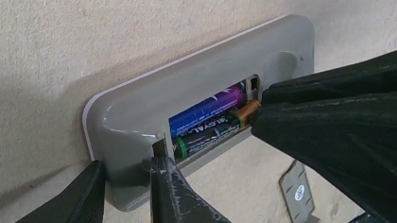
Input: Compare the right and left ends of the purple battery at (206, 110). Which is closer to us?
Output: the left end
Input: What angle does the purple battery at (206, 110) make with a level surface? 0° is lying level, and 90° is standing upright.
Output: 1 degree
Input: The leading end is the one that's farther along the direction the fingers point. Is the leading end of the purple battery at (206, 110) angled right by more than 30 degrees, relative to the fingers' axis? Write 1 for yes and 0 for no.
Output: 1
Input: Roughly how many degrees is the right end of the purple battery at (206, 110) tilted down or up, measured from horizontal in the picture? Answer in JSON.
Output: {"direction": "up", "degrees": 28}
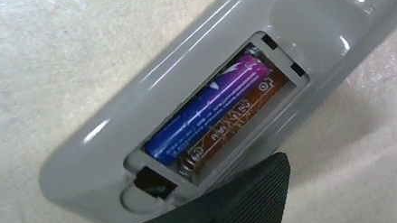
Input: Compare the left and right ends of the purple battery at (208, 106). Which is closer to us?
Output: the right end
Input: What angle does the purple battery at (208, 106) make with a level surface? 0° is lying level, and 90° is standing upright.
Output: 2 degrees
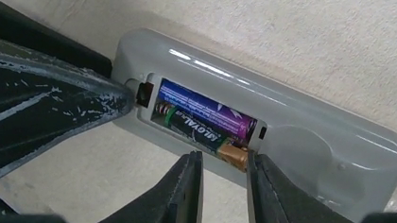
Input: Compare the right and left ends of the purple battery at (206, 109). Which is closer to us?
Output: the right end
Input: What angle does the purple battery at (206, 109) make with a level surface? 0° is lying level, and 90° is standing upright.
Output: 1 degree
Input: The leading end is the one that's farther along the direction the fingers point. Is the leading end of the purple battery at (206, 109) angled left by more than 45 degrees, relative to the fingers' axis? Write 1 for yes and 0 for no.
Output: 1
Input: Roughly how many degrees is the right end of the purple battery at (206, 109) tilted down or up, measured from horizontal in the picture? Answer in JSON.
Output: {"direction": "down", "degrees": 26}
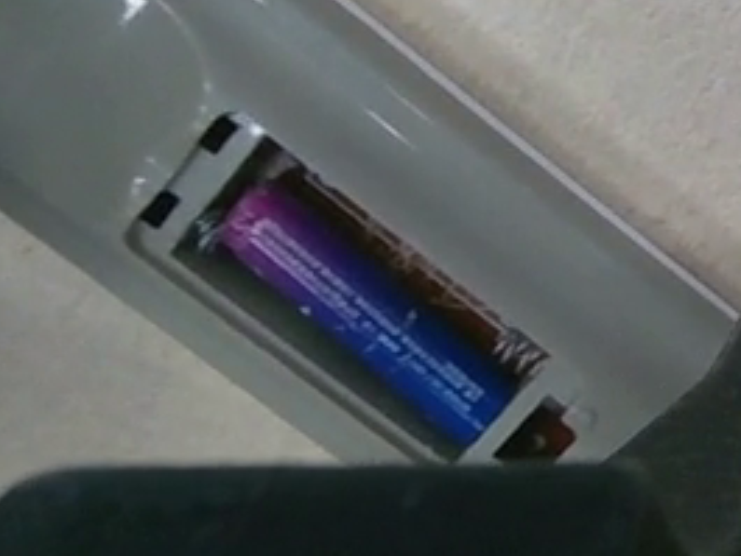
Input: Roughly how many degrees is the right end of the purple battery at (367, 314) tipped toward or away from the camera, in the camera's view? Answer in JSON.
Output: {"direction": "away", "degrees": 3}
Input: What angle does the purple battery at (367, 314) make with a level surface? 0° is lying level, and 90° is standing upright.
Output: 1 degree
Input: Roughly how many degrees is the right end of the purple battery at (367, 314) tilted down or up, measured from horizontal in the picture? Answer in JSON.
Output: {"direction": "down", "degrees": 40}
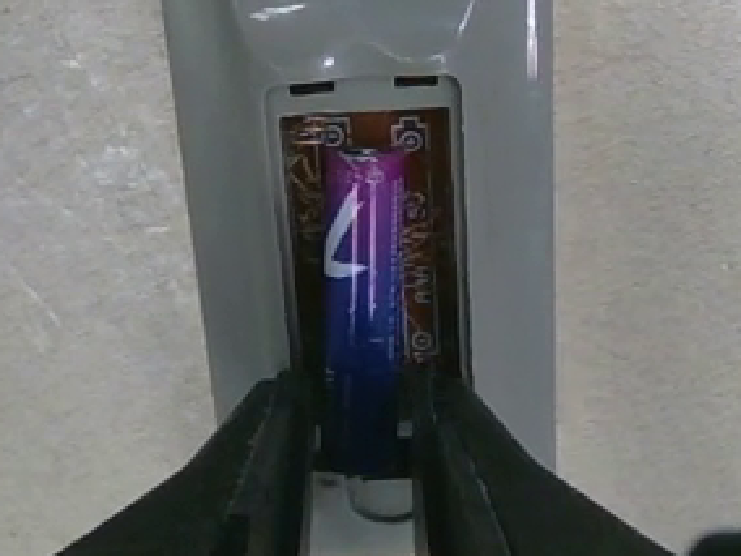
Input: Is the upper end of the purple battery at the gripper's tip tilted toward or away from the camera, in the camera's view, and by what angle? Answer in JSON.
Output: {"direction": "toward", "degrees": 19}
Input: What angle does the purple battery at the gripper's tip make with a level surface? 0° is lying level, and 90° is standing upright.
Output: 10 degrees
